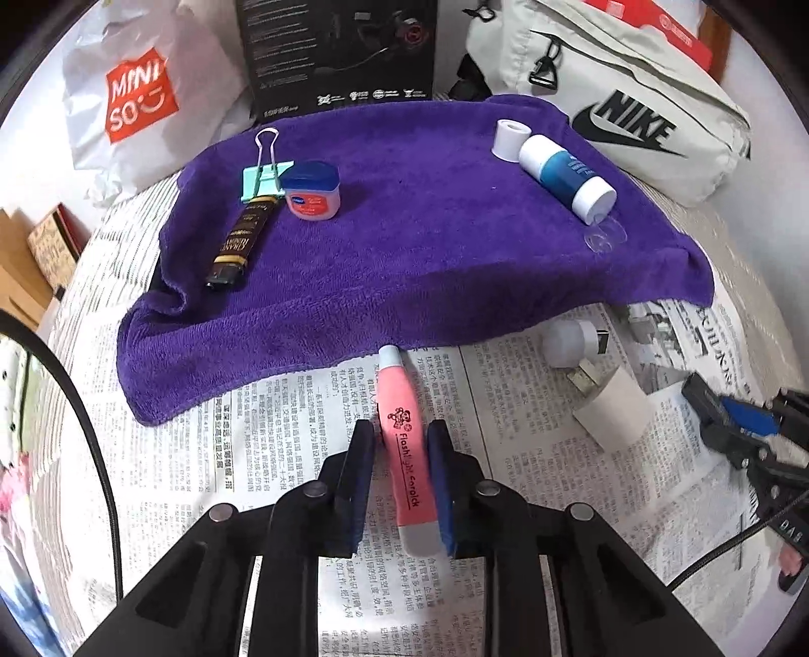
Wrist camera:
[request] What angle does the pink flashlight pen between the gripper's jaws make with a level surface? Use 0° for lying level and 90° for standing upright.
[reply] 1 deg
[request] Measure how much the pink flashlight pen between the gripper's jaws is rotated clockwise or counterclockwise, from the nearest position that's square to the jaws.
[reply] 12 deg counterclockwise
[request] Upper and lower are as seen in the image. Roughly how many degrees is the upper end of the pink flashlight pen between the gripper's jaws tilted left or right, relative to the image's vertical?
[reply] 10 deg left
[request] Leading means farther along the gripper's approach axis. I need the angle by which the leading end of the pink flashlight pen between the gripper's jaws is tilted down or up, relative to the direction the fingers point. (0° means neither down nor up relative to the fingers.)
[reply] 49 deg up
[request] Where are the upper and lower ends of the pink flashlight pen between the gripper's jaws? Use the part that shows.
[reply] x=388, y=345 and x=425, y=557
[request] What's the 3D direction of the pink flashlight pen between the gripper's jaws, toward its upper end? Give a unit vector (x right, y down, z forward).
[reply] [-0.17, -0.85, 0.49]
